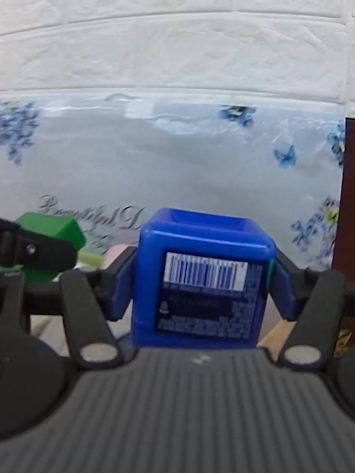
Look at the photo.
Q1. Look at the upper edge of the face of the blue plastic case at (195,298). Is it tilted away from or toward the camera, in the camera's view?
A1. Toward

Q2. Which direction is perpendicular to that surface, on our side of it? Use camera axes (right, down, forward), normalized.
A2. x=-0.04, y=0.17, z=-0.98

